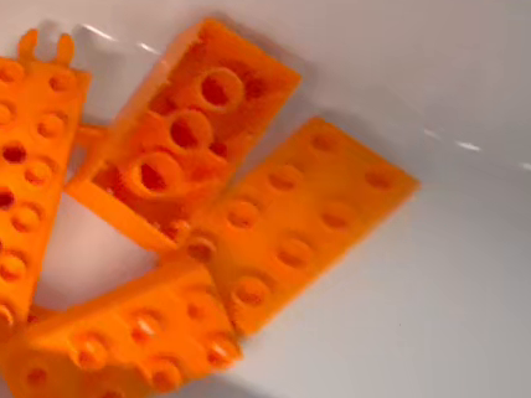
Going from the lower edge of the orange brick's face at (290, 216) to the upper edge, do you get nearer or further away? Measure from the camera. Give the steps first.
Normal (right, down, forward): [0.29, -0.35, -0.89]
Result: Further away.
